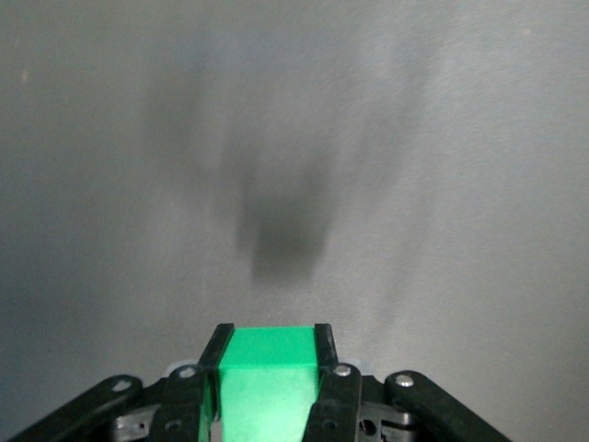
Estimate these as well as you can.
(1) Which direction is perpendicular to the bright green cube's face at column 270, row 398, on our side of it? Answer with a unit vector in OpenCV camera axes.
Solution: x=0.04, y=0.08, z=-1.00
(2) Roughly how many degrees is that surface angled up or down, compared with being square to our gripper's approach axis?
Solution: 1° down
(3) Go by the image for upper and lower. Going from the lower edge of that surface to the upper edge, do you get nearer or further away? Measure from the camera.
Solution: nearer
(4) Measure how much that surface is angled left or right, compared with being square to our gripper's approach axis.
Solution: 3° right
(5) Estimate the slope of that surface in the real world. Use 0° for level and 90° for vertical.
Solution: 10°
